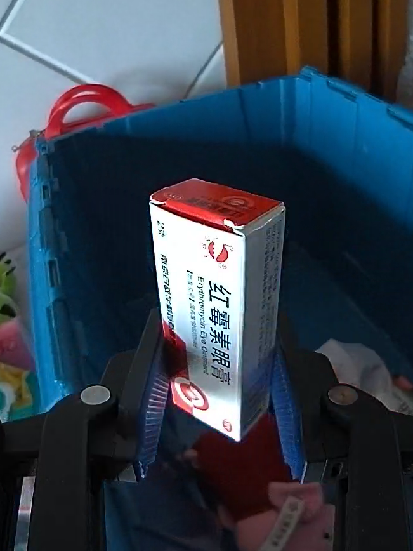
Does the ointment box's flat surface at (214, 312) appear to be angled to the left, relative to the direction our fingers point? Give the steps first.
Normal (right, down, forward): (-0.51, 0.46, -0.73)
Fingers: (0.02, -0.40, 0.92)
Result: yes
